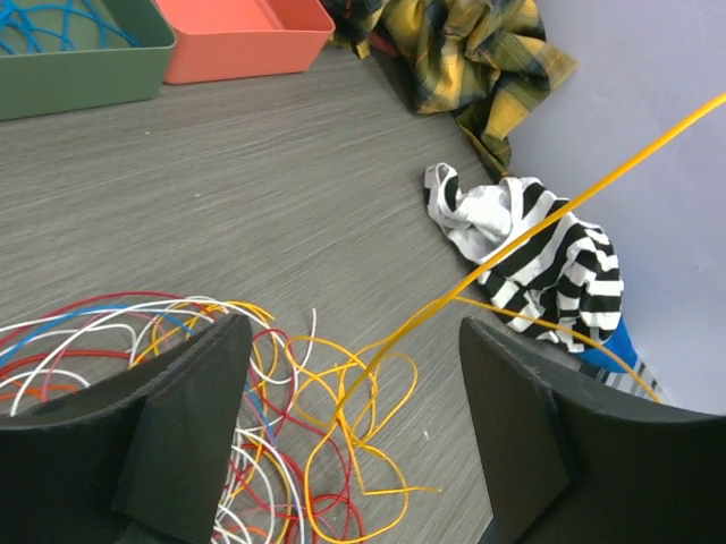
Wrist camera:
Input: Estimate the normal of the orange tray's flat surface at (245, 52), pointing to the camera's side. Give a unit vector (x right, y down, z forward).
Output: x=0.53, y=0.85, z=-0.03
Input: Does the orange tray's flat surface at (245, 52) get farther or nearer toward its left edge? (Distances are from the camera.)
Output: Nearer.
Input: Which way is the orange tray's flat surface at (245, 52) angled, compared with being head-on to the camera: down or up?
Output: Down.
